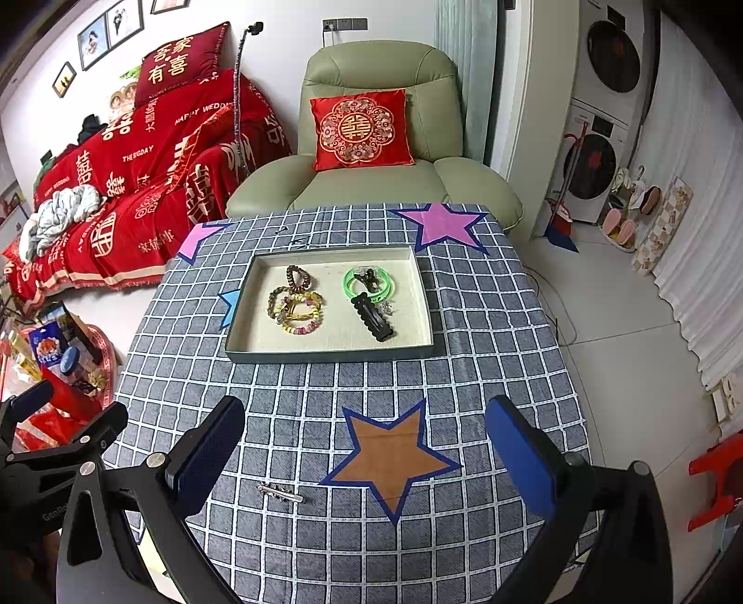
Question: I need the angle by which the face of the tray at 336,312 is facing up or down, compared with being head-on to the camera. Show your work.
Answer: Normal (right, down, forward): (0.00, -0.65, -0.76)
Result: up by 39°

